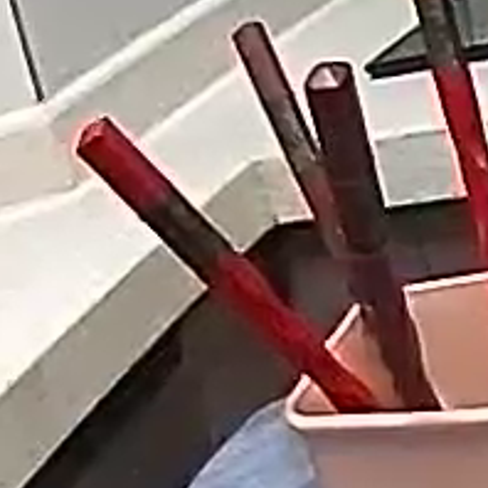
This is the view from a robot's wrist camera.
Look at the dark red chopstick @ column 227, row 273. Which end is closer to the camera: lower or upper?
Upper

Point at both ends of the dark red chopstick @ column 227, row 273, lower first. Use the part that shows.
column 373, row 418 and column 85, row 127

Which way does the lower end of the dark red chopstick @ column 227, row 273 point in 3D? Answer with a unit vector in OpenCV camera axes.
x=0.66, y=0.65, z=0.38

